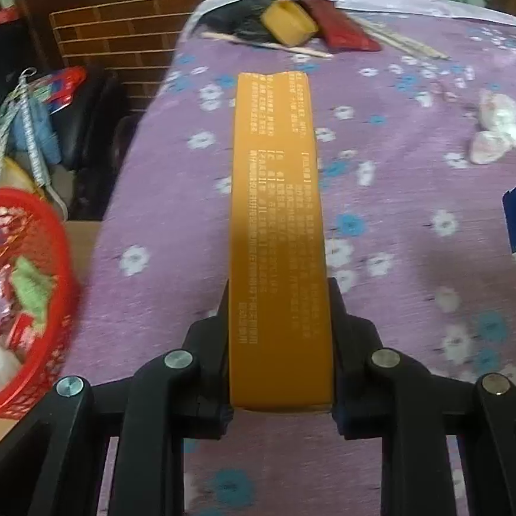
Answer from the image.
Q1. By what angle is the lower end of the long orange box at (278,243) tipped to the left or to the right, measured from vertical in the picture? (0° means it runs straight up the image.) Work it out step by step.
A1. Ends: lower (284,412); upper (272,72)
Result: 2 degrees to the right

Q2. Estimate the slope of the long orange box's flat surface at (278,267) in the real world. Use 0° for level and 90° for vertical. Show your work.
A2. Normal (right, down, forward): (0.05, -0.29, -0.95)
Up: (-0.05, -0.52, -0.86)
Result: 15 degrees

